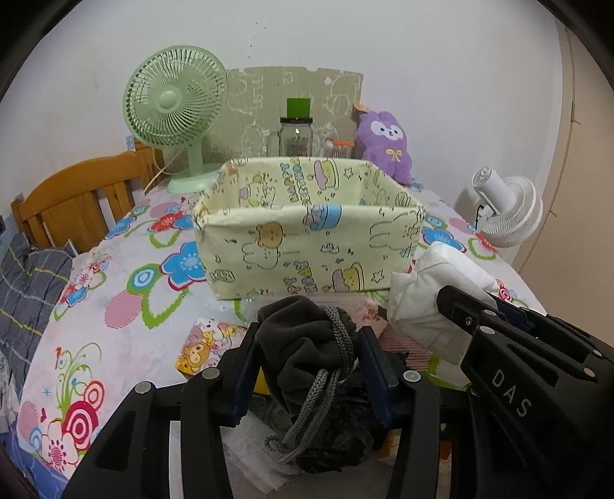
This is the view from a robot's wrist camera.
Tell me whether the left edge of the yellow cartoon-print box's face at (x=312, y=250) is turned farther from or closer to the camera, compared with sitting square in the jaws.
closer to the camera
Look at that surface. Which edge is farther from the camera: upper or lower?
the lower edge
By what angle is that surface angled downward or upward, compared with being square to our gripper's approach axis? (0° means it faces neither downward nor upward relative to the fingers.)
27° downward
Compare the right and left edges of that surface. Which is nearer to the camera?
the left edge
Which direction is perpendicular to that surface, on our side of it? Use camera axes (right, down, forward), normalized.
x=0.15, y=0.60, z=-0.79
